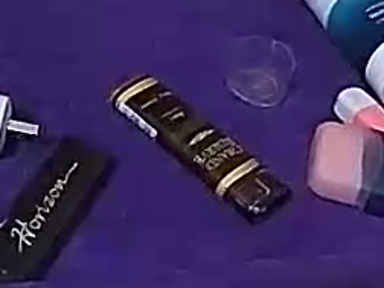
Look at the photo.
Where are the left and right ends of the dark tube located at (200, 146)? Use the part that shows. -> (121, 80) and (278, 213)
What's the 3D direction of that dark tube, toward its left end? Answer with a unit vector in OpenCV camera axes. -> x=-0.71, y=-0.60, z=0.38
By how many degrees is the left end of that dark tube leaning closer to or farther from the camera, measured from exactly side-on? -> farther by 22 deg
